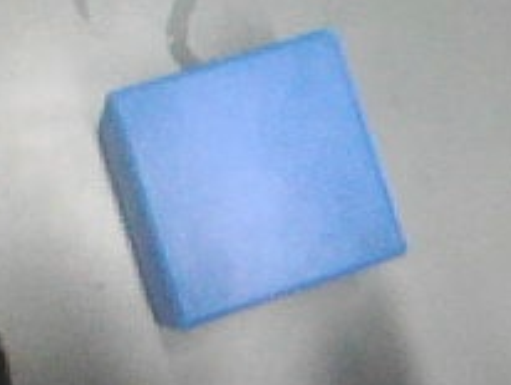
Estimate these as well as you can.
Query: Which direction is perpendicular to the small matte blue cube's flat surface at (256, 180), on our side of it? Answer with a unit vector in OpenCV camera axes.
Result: [0.15, -0.10, -0.98]
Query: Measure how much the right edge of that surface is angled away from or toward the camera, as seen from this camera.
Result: 9° away from the camera
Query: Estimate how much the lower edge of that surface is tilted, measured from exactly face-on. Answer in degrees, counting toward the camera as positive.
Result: 7
